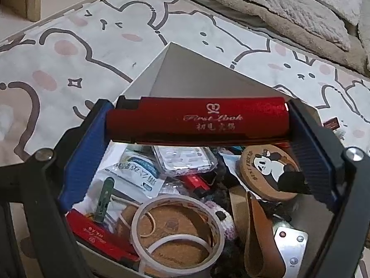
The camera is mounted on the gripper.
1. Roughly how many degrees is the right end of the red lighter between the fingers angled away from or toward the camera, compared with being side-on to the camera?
2 deg toward the camera.
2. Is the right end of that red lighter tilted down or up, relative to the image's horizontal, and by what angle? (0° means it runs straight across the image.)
1 deg down.
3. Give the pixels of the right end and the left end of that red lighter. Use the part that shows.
(289, 121) and (106, 117)
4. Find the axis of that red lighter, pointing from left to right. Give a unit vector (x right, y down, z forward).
x=1.00, y=0.04, z=-0.07
